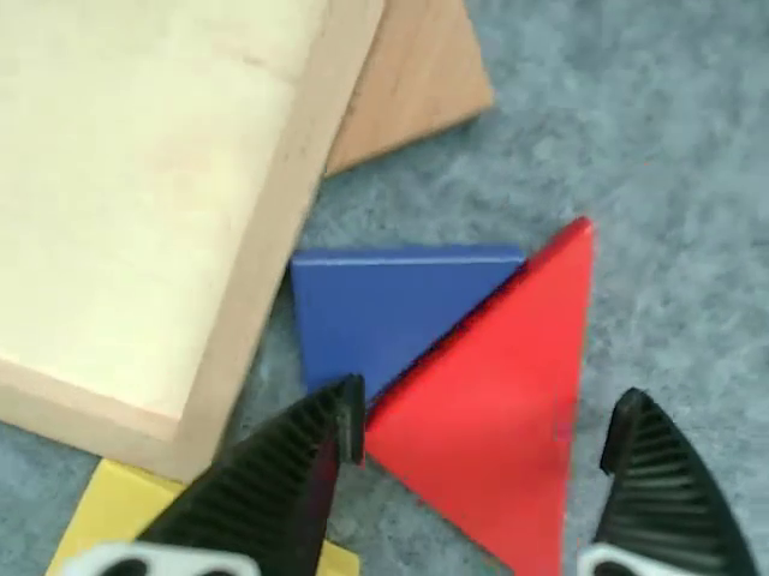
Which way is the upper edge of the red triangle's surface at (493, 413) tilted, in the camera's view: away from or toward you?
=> toward
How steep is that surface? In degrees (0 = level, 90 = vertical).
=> 1°
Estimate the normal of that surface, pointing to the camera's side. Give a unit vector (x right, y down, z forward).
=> [-0.03, 0.33, -0.94]
